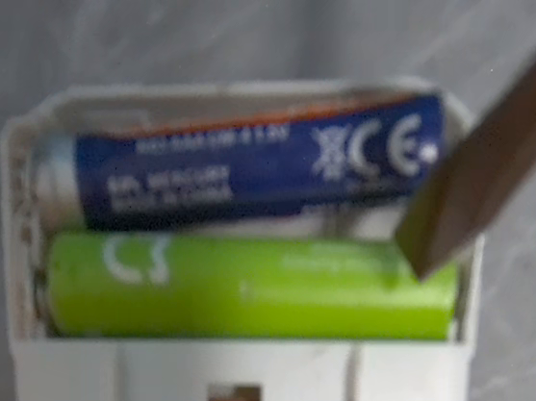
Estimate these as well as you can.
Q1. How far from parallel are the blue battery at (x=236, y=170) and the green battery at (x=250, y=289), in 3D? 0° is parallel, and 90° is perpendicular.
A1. 7°

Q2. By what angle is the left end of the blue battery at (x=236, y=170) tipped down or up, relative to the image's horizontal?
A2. down by 6°

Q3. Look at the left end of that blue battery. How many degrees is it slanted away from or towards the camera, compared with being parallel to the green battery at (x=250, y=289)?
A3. away from the camera by 2°

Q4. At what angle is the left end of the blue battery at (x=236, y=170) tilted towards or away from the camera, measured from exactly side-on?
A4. away from the camera by 4°

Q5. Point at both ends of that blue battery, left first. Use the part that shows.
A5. (x=34, y=191) and (x=444, y=147)

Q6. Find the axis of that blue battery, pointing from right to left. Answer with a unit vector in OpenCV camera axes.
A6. x=-1.00, y=0.07, z=0.03

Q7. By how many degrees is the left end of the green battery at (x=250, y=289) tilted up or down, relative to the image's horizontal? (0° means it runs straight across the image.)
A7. up by 2°

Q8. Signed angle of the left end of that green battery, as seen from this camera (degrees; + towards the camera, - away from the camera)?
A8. -1

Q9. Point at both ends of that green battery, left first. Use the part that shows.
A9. (x=44, y=281) and (x=457, y=297)

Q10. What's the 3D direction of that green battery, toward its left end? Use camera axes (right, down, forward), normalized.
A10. x=-1.00, y=-0.04, z=0.00

